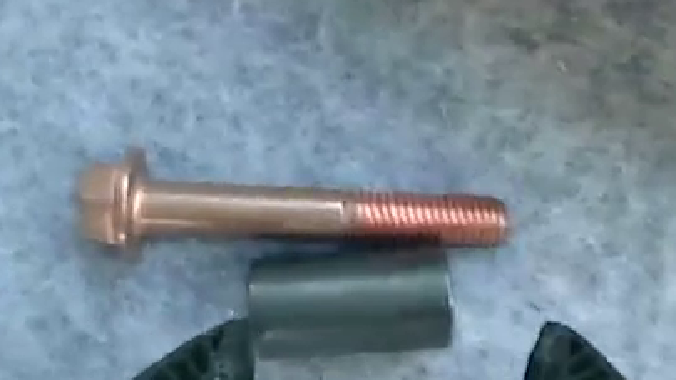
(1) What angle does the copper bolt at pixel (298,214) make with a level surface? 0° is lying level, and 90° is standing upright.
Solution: 3 degrees
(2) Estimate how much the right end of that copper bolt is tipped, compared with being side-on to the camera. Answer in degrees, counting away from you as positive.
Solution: -3
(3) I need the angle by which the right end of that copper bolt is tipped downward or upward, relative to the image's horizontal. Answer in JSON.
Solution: {"direction": "down", "degrees": 3}
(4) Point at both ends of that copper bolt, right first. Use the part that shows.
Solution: (509,226) and (76,201)
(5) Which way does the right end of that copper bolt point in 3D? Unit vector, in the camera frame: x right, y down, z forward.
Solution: (1.00, 0.06, 0.00)
